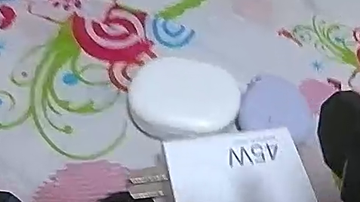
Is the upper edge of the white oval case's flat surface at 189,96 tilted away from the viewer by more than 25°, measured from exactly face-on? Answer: yes
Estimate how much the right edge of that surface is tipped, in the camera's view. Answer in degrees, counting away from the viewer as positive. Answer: 6
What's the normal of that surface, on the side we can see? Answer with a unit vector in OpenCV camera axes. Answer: x=0.07, y=-0.62, z=-0.78
